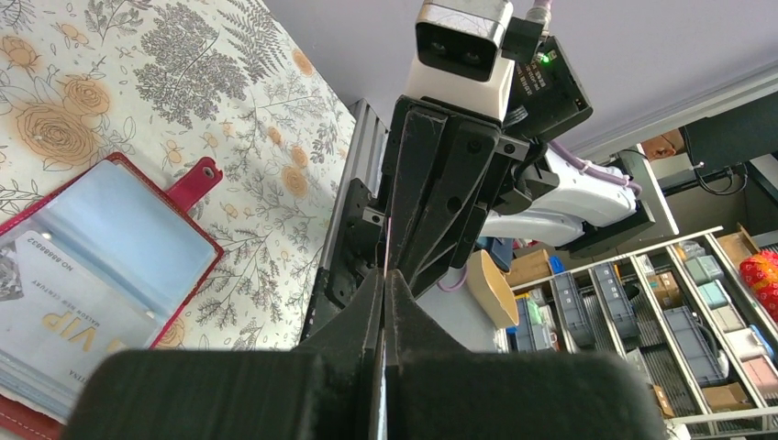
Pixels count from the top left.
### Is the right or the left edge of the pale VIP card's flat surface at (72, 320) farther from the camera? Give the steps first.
Normal (right, down, forward): [0.84, -0.36, -0.41]
Result: right

